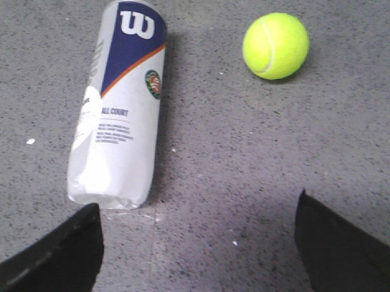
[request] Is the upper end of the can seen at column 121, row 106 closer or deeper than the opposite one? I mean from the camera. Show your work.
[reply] Ends: upper column 139, row 0; lower column 103, row 208
Axis, lower to upper (right, down, forward): [0.05, -0.92, 0.39]
Result: Deeper.
